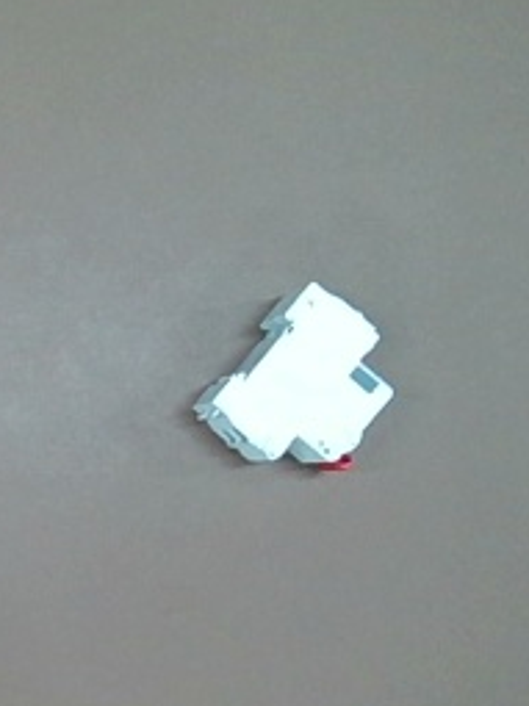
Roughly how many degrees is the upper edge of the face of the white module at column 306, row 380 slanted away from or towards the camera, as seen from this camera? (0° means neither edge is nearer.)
5 degrees away.
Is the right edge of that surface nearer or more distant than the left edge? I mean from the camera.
More distant.
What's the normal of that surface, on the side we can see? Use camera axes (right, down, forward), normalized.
x=0.32, y=-0.11, z=-0.94
